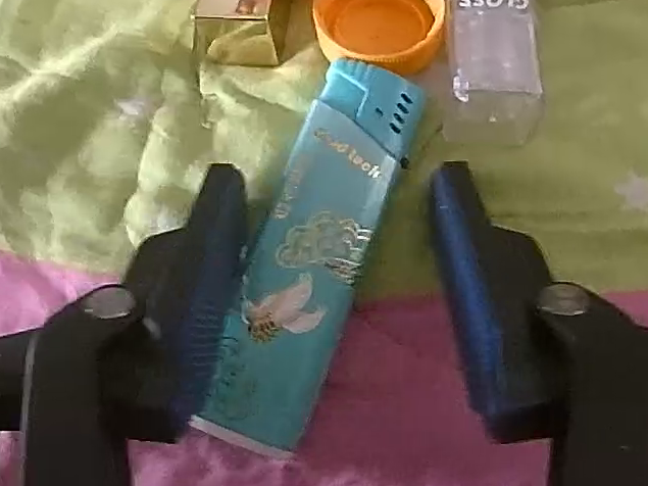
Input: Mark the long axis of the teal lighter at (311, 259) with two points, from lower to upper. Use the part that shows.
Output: (241, 446) and (379, 68)
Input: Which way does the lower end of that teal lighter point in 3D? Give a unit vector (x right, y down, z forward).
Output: (-0.32, 0.91, -0.27)
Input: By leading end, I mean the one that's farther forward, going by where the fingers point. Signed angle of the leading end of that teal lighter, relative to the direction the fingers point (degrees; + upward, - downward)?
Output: 38
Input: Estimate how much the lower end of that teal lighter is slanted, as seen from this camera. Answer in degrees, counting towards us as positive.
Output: 16
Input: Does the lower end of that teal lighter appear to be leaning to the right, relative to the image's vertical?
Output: nope
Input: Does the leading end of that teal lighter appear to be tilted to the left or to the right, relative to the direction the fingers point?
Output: to the right
